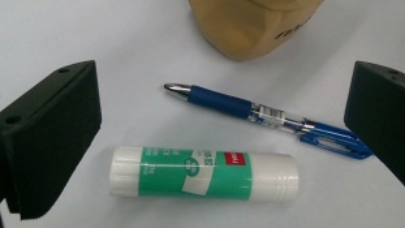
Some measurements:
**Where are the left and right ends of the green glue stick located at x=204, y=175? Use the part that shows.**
x=110, y=171 and x=298, y=178

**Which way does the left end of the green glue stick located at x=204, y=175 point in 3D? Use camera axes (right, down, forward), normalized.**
x=-0.99, y=-0.06, z=-0.11

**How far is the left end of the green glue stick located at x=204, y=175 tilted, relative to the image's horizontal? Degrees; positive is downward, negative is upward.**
-2

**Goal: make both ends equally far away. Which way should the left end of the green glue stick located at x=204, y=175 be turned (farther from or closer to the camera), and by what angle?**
Turn it 8° farther from the camera.

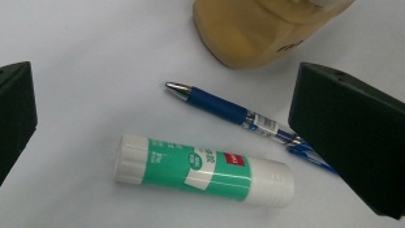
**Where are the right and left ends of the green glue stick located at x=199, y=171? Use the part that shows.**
x=293, y=189 and x=117, y=155

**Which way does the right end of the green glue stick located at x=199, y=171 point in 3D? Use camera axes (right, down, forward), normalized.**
x=0.94, y=0.19, z=0.30

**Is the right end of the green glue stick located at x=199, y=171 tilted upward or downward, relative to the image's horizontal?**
Downward.

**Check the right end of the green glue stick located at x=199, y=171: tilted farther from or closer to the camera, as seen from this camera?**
Farther from the camera.

